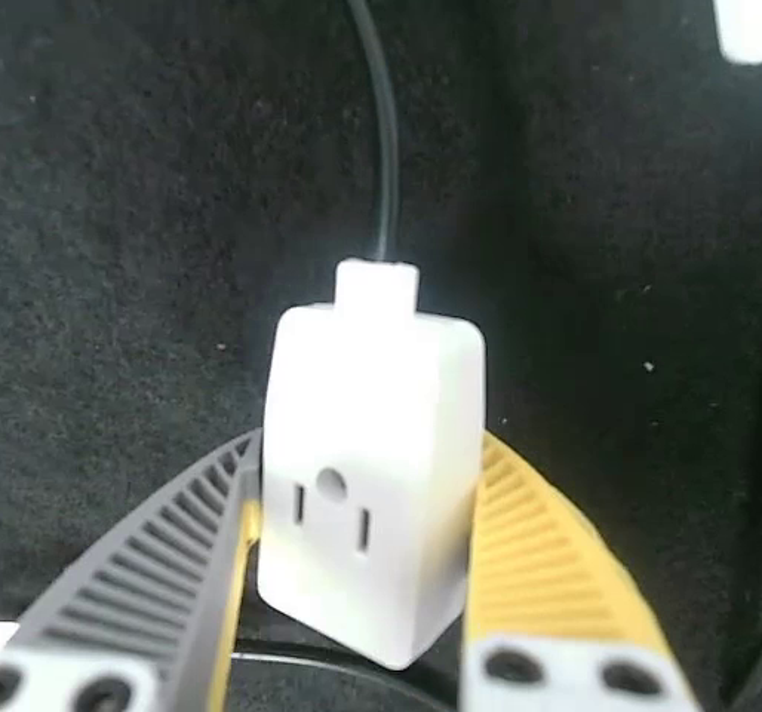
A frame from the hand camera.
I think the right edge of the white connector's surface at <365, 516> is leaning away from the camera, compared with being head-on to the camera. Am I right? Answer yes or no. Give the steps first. Normal (right, down, forward): [-0.38, 0.12, -0.92]
Result: no
